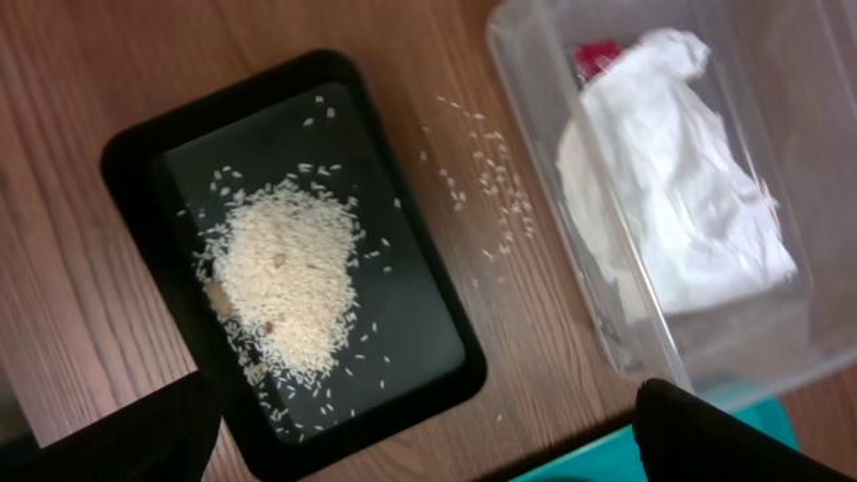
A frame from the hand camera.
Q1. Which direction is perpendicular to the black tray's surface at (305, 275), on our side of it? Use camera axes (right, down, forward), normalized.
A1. (0.09, 0.03, -1.00)

